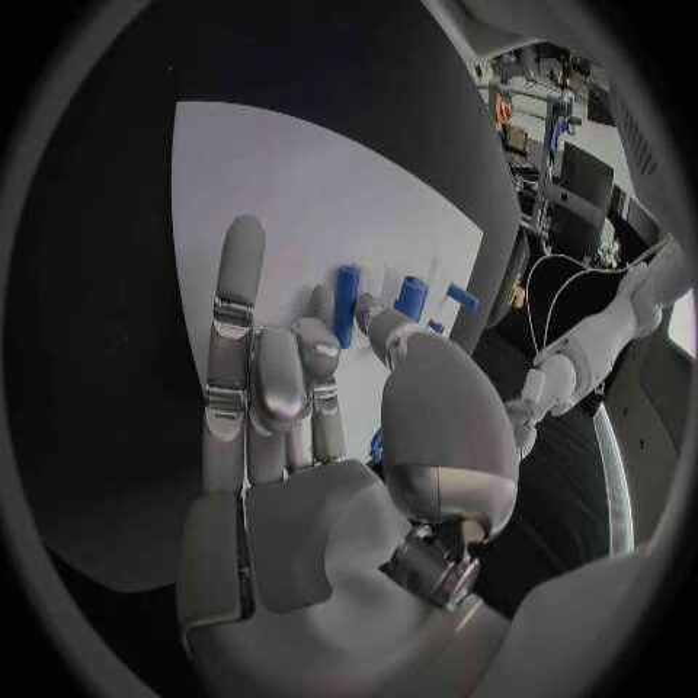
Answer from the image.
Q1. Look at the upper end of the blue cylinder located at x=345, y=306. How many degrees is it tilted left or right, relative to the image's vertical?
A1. 5° right

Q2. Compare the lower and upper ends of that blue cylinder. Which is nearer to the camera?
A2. the upper end

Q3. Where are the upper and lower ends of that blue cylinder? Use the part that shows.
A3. x=349, y=265 and x=341, y=347

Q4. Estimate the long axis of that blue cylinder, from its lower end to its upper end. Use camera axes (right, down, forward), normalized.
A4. x=0.12, y=-0.84, z=-0.53

